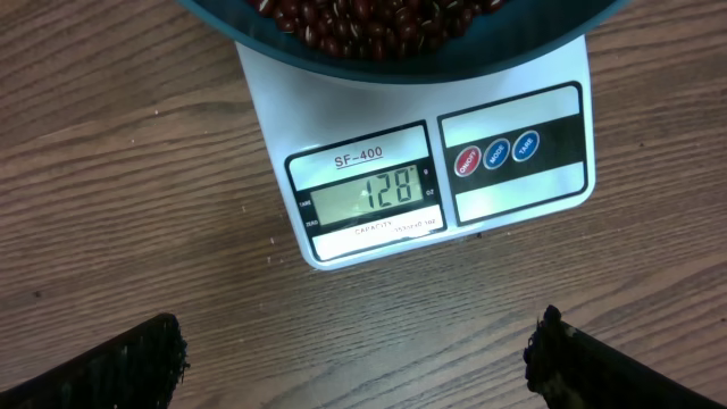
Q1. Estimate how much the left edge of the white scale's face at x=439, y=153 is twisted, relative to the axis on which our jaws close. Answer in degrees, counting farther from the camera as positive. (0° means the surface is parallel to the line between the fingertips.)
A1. -3

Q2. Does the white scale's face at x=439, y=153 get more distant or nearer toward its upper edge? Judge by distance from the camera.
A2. nearer

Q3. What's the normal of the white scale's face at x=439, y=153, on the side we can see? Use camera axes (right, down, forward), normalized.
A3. [0.05, 0.29, -0.96]

